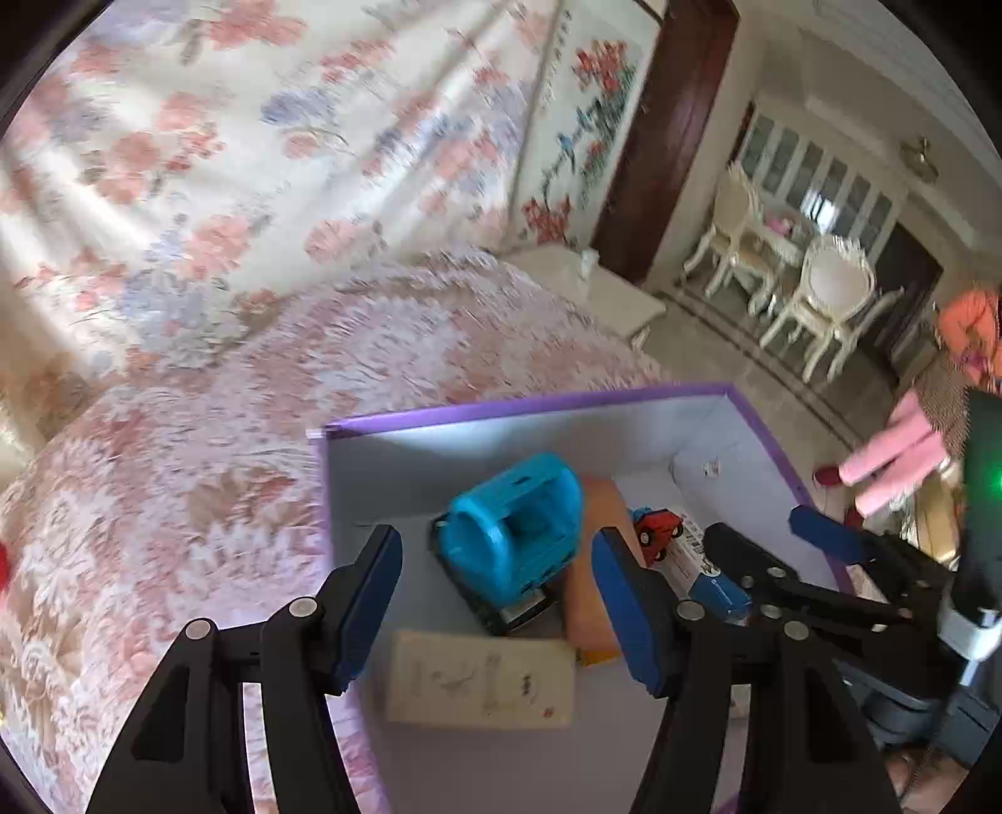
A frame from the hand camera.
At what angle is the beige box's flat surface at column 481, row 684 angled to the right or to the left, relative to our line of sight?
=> 8° right
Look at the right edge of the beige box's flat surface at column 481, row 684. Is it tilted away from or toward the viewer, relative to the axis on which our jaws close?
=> Away
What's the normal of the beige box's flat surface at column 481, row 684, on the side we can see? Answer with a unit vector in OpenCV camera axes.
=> (0.18, -0.64, -0.75)
